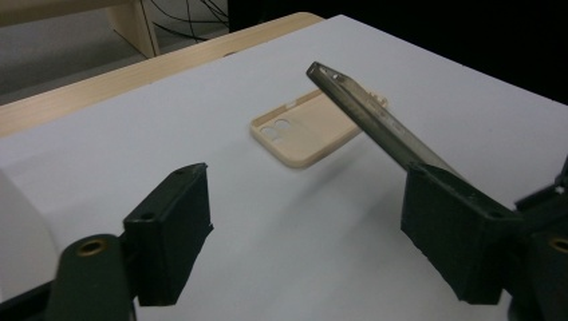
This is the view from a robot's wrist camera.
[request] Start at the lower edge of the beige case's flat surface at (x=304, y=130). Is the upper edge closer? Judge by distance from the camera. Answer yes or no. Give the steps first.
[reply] Normal (right, down, forward): x=0.06, y=-0.67, z=-0.74
Result: no
